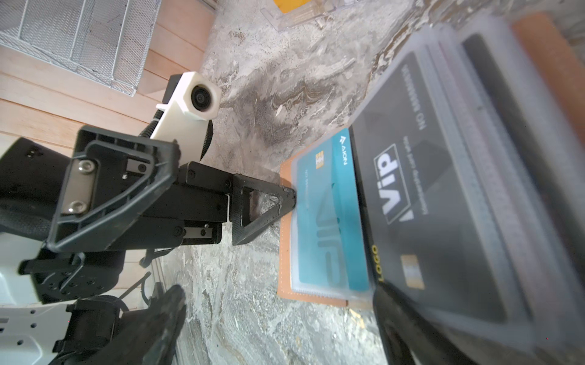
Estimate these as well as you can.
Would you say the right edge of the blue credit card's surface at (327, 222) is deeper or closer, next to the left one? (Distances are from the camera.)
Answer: Closer.
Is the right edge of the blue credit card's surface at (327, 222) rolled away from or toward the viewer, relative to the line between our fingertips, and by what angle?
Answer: Toward the viewer by 58°.
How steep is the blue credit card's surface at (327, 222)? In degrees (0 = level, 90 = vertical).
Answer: 6°.
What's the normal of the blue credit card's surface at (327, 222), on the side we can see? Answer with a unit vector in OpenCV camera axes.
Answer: (-0.80, -0.16, -0.57)
